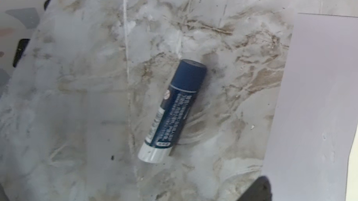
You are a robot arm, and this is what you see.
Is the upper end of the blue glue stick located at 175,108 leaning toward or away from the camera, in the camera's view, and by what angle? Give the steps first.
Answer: Ends: upper 195,61; lower 151,162
Axis, lower to upper (right, down, forward): [0.31, -0.91, -0.29]
Result: toward by 18 degrees
